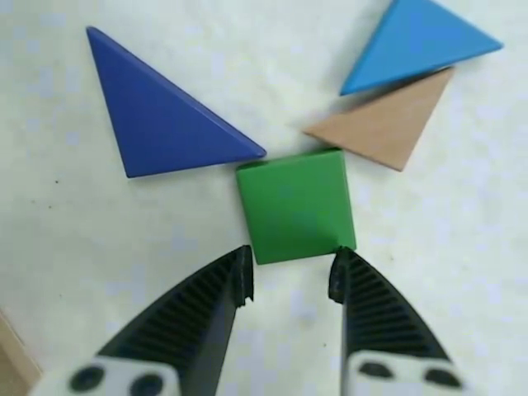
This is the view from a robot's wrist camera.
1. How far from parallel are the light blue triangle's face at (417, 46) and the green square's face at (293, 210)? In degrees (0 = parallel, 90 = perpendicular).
4 degrees
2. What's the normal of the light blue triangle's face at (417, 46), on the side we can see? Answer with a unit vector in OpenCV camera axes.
(-0.12, 0.27, -0.95)
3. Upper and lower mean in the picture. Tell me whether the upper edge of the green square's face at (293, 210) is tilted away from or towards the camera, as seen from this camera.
towards the camera
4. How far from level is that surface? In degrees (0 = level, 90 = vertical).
1 degree
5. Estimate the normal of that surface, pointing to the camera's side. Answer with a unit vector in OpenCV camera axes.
(-0.10, 0.33, -0.94)
